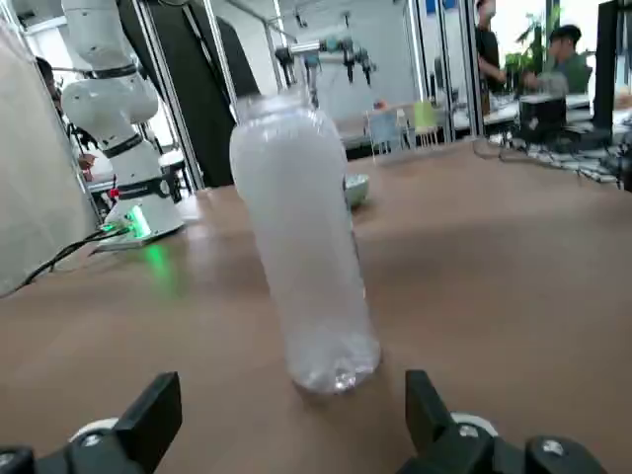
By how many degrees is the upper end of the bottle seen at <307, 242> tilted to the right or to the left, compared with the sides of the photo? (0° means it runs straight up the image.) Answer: 12 degrees to the left
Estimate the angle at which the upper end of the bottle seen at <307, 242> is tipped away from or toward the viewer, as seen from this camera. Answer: 19 degrees toward the viewer
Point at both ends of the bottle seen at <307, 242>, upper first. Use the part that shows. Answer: <275, 91> and <339, 392>
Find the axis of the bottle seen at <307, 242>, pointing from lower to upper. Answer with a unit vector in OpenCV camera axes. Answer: x=-0.19, y=-0.94, z=-0.28
